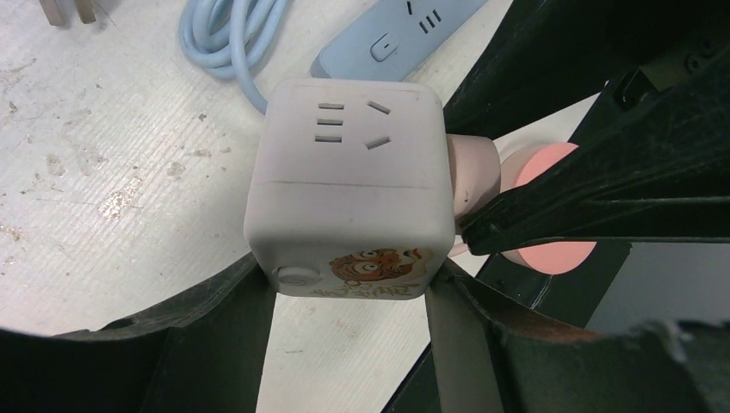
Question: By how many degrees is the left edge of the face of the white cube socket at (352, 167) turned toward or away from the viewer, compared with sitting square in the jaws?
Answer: 4 degrees toward

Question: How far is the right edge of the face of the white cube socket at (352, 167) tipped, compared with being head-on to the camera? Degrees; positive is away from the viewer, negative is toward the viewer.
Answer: 2

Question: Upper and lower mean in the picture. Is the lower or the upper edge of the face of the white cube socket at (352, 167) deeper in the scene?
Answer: Upper

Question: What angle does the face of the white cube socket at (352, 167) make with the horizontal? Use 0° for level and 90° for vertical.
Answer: 38 degrees

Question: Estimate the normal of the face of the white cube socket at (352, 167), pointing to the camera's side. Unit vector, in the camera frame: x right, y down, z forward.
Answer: (0.06, -0.48, -0.87)

